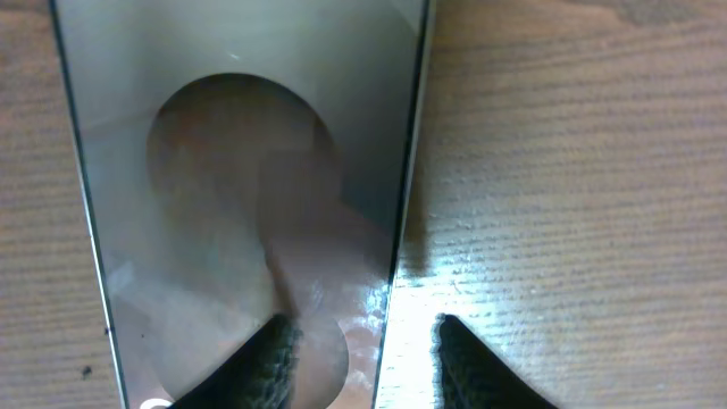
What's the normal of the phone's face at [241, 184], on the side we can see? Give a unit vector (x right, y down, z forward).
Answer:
x=0.04, y=0.35, z=-0.94
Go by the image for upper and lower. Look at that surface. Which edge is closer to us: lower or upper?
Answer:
the upper edge
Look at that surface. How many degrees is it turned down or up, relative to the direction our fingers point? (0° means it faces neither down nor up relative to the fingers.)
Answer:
5° up
